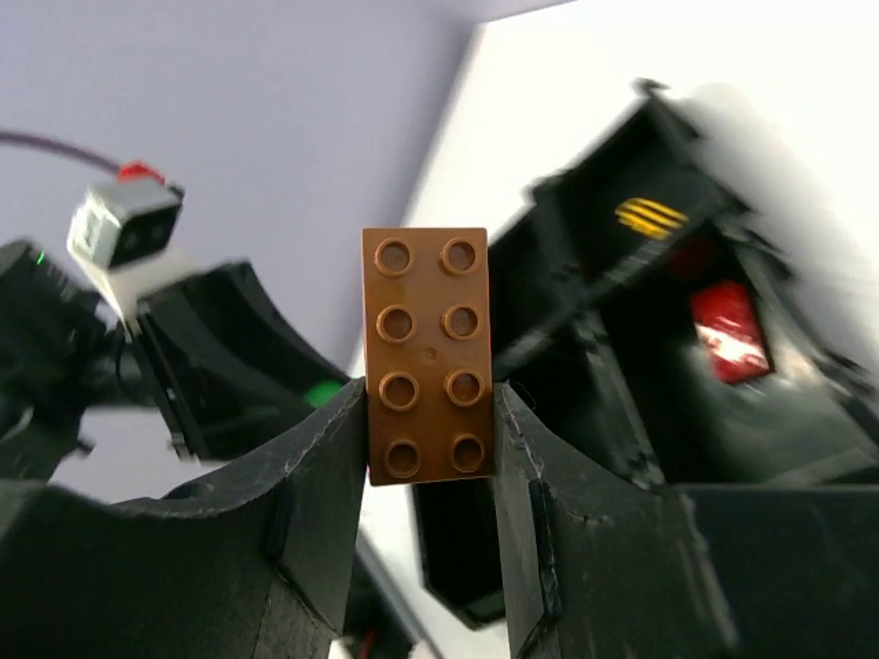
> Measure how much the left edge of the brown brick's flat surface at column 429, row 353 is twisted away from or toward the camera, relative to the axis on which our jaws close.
8 deg toward the camera.
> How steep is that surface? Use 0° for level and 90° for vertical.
61 deg.
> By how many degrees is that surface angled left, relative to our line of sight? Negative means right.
-5
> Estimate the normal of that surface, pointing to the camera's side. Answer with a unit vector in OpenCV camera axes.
[0.11, -0.02, -0.99]
